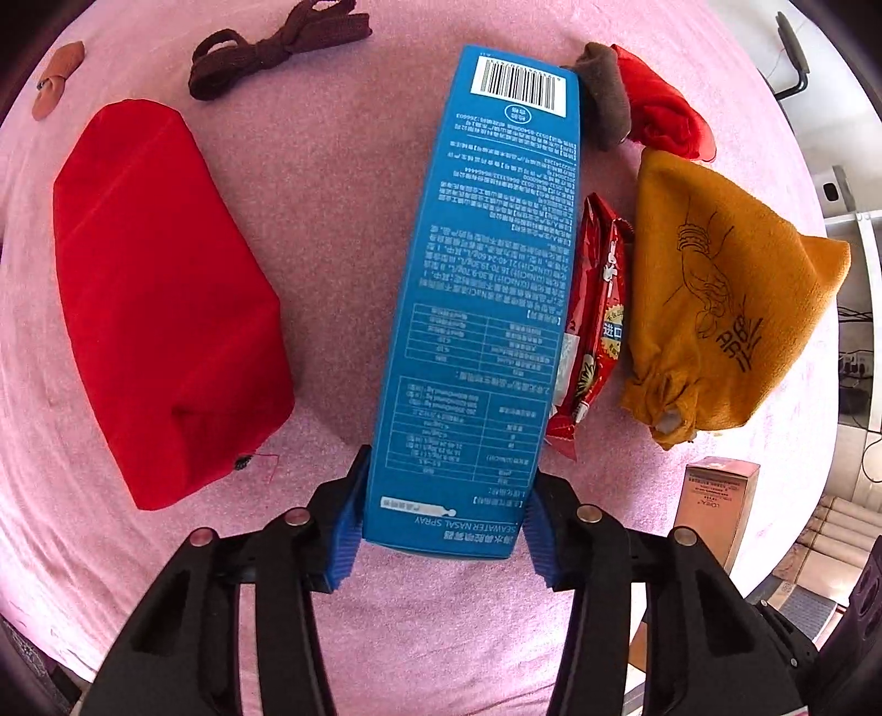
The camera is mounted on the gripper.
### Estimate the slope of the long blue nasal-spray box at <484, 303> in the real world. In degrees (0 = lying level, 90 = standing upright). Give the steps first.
Ends: upper <520, 51>; lower <435, 559>
Axis, lower to upper (right, down, forward): (0.17, -0.98, -0.01)
Up: (0.12, -0.01, -0.99)
Result: 3°.

